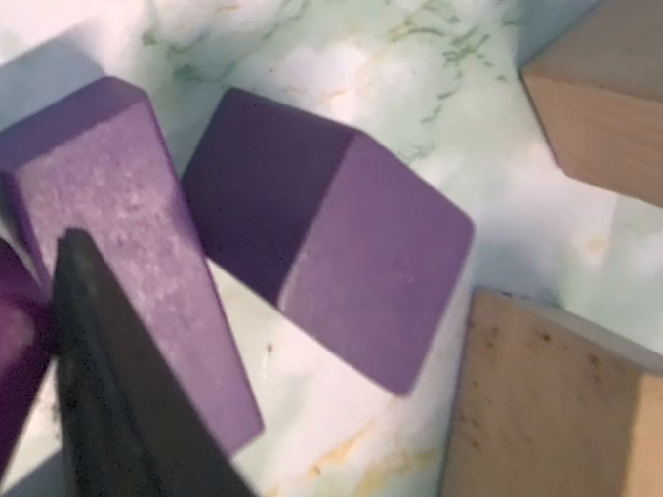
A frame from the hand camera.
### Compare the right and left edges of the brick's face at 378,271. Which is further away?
Right

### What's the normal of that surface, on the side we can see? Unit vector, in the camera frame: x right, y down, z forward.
[0.70, 0.28, -0.66]

